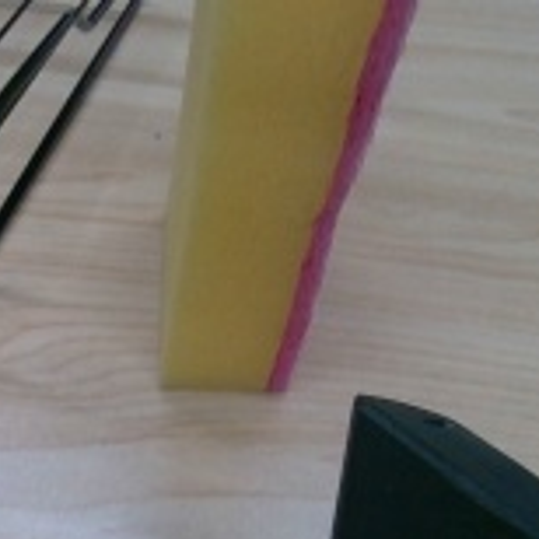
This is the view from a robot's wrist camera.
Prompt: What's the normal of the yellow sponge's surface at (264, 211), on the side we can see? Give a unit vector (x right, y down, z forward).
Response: x=0.06, y=0.68, z=-0.73

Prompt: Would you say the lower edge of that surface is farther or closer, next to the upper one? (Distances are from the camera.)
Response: Farther.

